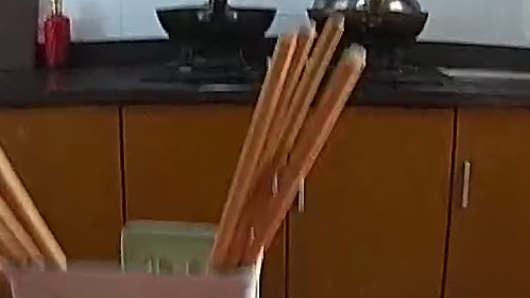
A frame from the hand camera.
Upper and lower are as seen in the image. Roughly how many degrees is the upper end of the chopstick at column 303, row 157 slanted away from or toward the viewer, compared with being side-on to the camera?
29° toward the viewer.
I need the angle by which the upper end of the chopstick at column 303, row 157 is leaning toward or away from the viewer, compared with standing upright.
20° toward the viewer.
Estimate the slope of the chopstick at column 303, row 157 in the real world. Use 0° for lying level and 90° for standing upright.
60°.
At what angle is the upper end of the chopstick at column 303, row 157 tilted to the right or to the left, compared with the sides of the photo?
27° to the right.
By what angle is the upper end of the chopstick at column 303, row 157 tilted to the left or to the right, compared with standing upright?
24° to the right.
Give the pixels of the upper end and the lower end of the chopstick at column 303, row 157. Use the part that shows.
column 360, row 47 and column 245, row 267
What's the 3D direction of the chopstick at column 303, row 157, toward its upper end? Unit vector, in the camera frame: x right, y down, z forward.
x=0.38, y=-0.79, z=-0.48
